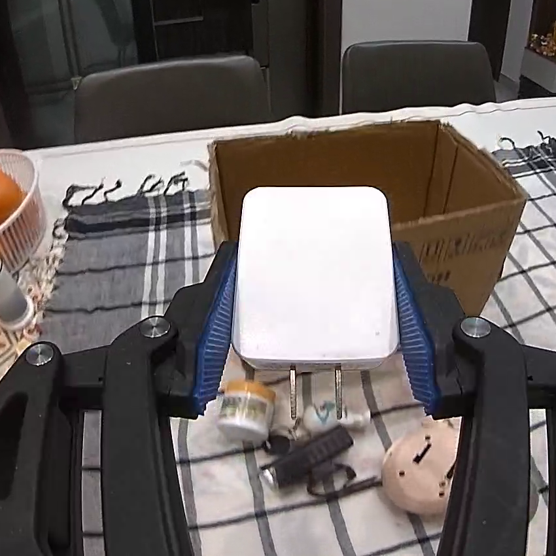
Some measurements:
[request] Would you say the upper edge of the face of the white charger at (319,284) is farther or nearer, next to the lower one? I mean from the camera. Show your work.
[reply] Normal (right, down, forward): [-0.05, -0.36, -0.93]
Result: Farther
